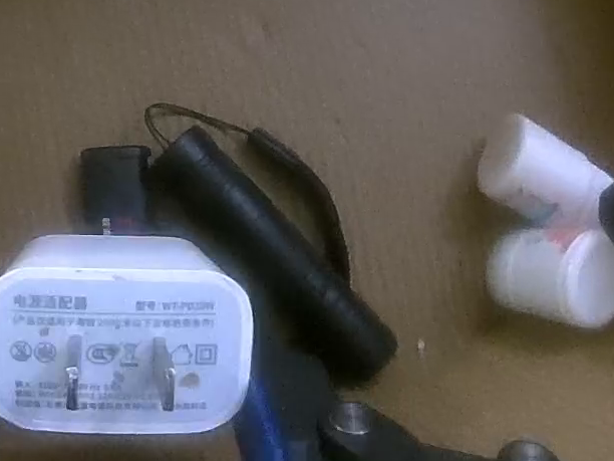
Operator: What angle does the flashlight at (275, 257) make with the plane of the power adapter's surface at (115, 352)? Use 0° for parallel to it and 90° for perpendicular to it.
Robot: 3 degrees
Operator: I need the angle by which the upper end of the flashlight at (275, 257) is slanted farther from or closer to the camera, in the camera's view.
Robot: closer to the camera by 9 degrees
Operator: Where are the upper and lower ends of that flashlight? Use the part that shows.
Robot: (168, 143) and (380, 372)
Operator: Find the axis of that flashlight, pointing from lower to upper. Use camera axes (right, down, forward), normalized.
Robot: x=-0.67, y=-0.72, z=-0.15
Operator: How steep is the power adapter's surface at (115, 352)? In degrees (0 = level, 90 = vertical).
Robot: 13 degrees
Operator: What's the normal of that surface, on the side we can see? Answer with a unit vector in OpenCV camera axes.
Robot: x=0.36, y=-0.07, z=-0.93
